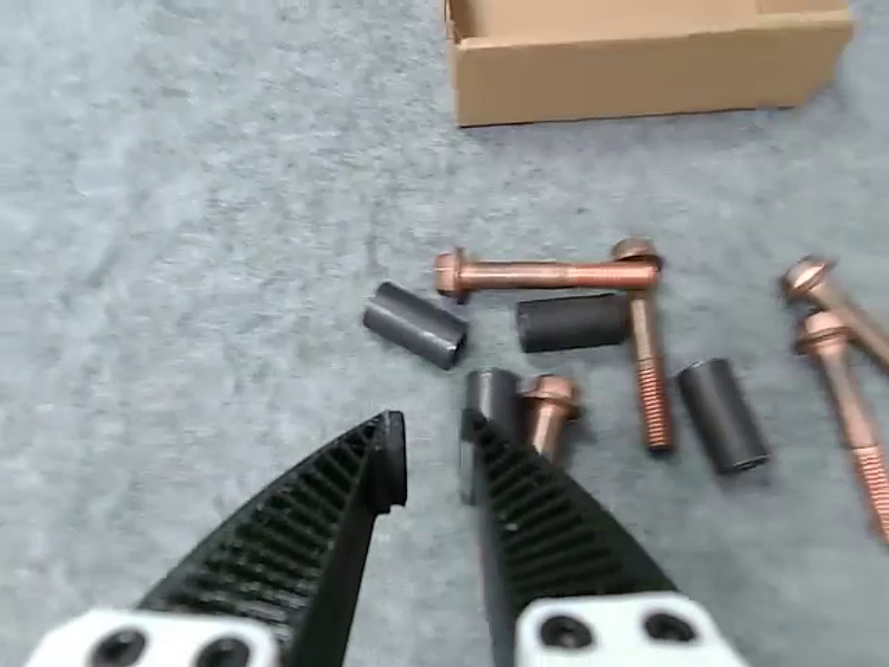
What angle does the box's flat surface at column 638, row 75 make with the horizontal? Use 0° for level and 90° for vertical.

88 deg

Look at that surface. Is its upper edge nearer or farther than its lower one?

nearer

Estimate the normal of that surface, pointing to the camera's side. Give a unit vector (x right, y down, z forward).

(-0.03, 0.92, -0.38)

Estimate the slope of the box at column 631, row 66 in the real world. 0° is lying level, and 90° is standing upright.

4 deg

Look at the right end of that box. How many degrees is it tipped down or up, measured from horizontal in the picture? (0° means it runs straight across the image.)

1 deg up

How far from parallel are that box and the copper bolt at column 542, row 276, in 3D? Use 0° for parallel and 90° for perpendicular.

3 deg

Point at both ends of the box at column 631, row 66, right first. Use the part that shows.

column 846, row 65 and column 446, row 69

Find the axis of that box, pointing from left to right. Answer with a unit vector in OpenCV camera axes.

(0.98, 0.07, -0.16)

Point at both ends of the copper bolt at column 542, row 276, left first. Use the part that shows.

column 435, row 276 and column 657, row 275

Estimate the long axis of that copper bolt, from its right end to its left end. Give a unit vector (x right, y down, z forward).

(-0.98, -0.02, 0.17)

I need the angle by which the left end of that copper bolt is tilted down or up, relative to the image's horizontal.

0 deg

